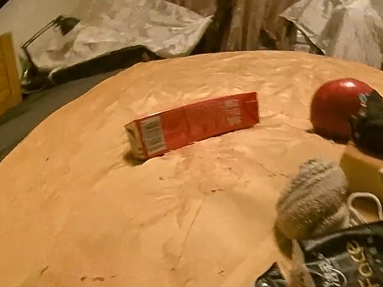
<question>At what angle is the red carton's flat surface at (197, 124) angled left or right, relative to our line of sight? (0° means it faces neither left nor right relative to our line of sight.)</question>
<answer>right by 23 deg</answer>
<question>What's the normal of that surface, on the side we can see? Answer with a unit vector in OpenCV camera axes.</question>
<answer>[0.37, 0.01, -0.93]</answer>
